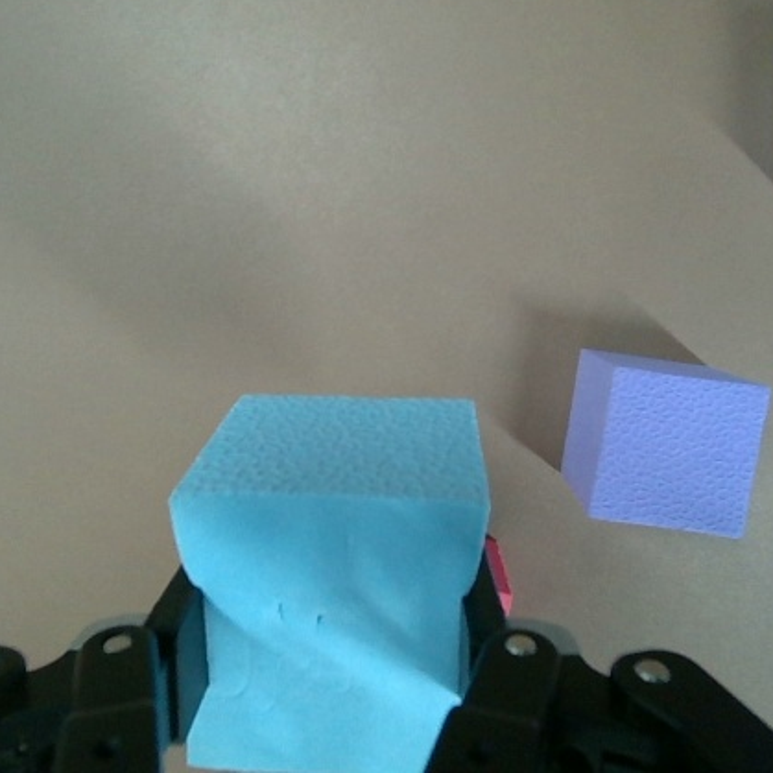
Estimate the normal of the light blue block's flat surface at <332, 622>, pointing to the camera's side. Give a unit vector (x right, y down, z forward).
[-0.05, 0.24, -0.97]
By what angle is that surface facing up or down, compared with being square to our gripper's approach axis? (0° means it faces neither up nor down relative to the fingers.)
5° down
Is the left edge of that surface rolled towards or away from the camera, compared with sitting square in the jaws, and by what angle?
3° away from the camera
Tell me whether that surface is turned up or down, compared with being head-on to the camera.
down
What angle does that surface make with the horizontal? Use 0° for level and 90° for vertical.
4°
